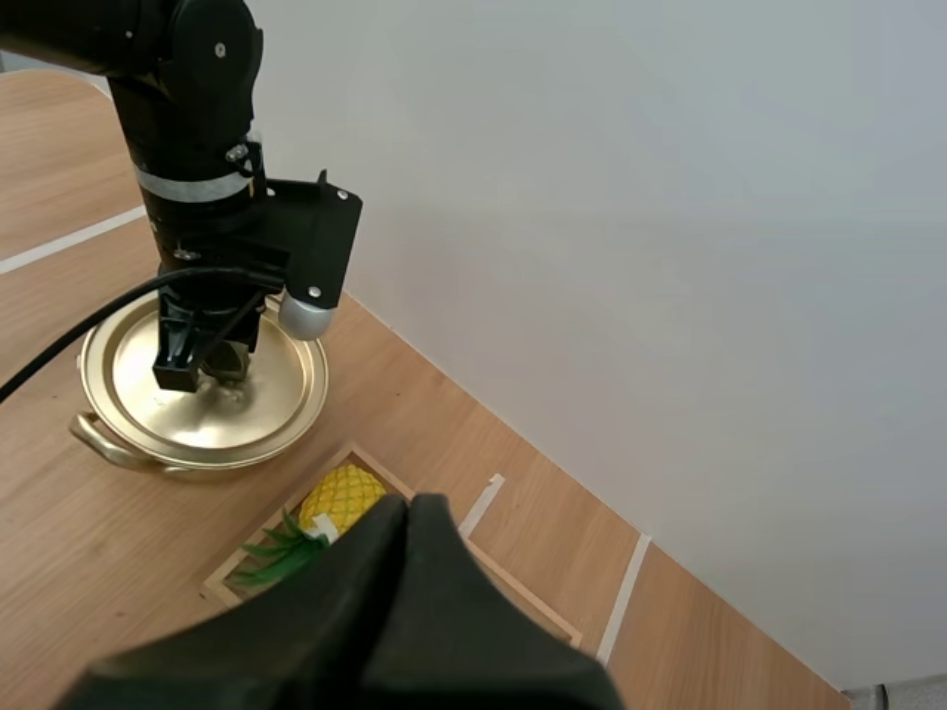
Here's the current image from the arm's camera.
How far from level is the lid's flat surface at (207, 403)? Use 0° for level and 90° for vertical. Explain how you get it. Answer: Normal (right, down, forward): x=0.42, y=-0.58, z=-0.70
Up: x=0.40, y=-0.57, z=-0.71
Result: 1 deg
